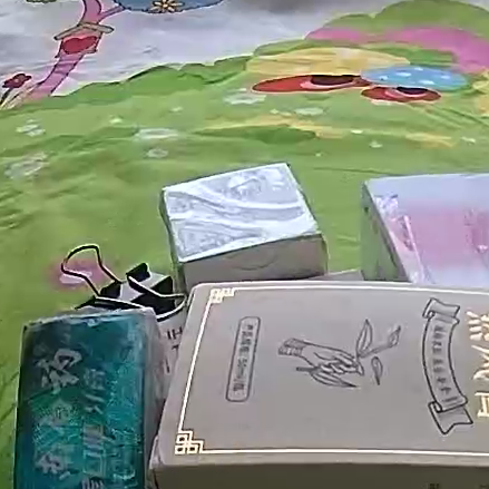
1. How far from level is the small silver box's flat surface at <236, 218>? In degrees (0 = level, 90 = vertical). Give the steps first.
Normal (right, down, forward): (-0.10, -0.80, -0.60)
Up: (-0.09, -0.82, -0.57)
Result: 2°.
